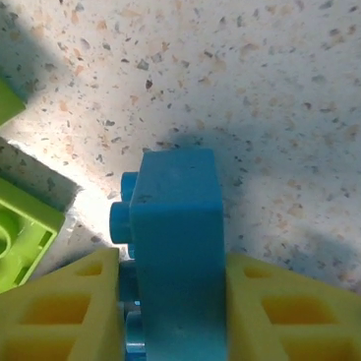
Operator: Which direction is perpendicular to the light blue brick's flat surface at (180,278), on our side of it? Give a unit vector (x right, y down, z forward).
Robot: (0.00, 0.40, -0.91)
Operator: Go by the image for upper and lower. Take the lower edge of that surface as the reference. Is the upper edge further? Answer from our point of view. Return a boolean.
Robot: False
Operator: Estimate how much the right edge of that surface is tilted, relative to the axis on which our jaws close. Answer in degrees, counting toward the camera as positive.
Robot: 1
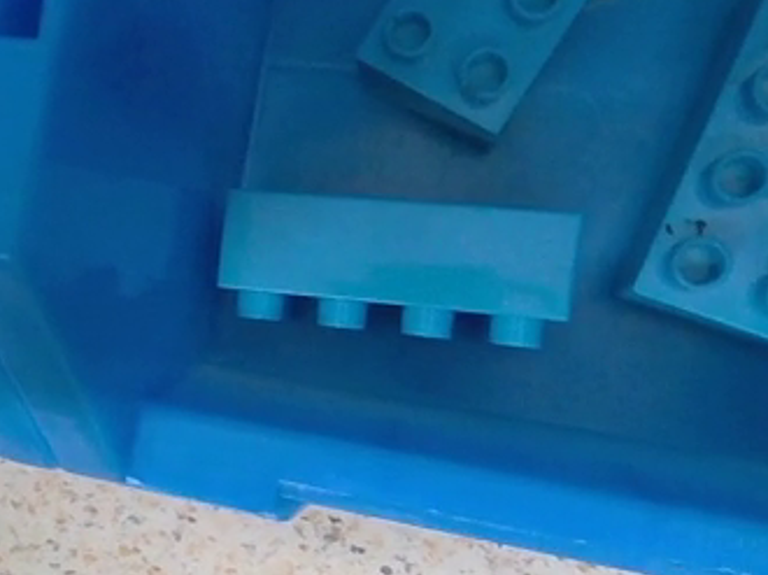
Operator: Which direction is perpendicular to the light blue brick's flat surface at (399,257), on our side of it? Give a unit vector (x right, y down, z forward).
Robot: (-0.01, -0.05, -1.00)
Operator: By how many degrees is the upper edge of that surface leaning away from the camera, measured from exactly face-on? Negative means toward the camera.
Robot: 5
